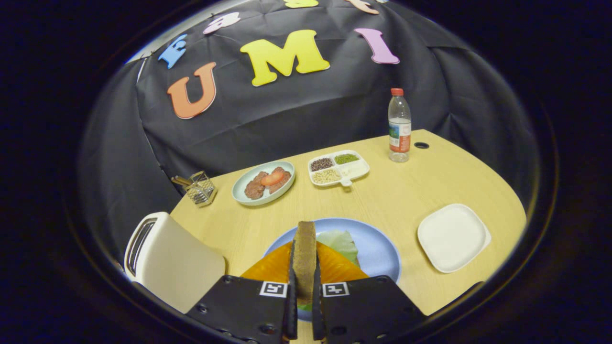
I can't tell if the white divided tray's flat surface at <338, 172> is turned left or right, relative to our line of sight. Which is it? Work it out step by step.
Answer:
Normal (right, down, forward): [-0.26, -0.82, -0.51]
Result: Left
